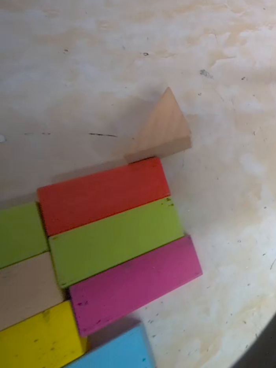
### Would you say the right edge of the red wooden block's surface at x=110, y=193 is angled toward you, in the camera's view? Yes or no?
yes

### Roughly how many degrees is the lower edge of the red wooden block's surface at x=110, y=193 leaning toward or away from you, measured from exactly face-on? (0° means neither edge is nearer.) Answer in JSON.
{"direction": "toward", "degrees": 13}

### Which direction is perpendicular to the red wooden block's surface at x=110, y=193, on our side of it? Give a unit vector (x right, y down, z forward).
[-0.15, -0.23, -0.96]

